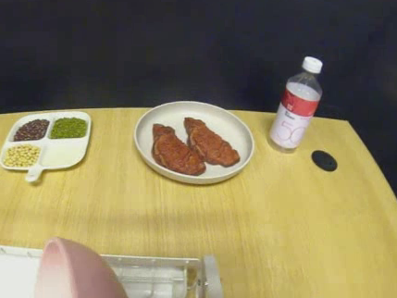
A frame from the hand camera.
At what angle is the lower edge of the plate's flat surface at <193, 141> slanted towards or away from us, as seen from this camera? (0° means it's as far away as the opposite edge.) towards by 48°
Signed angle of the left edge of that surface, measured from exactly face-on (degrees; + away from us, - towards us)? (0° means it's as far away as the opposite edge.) -9
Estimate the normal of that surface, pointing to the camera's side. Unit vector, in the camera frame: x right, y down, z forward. [0.12, -0.72, -0.68]
